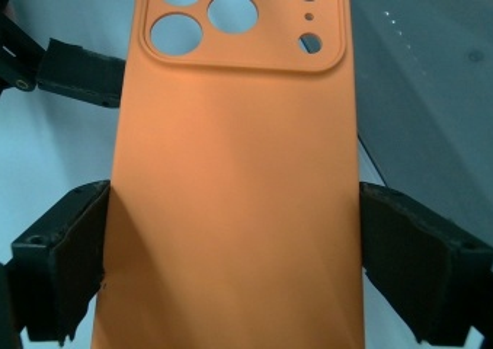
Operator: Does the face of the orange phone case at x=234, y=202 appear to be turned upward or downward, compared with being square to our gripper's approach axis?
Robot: Up
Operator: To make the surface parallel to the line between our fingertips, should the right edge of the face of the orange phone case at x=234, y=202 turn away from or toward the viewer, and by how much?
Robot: Turn it away from the viewer by 2°
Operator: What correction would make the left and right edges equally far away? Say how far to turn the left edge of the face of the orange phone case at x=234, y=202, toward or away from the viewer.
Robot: Turn it away from the viewer by 4°
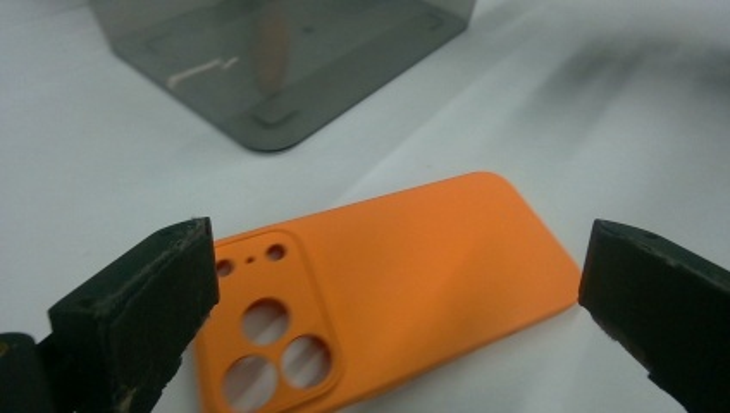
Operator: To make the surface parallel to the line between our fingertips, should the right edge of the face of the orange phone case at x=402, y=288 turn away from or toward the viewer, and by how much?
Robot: Turn it toward the viewer by 6°
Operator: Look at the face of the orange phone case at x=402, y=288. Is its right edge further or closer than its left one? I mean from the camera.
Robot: Further
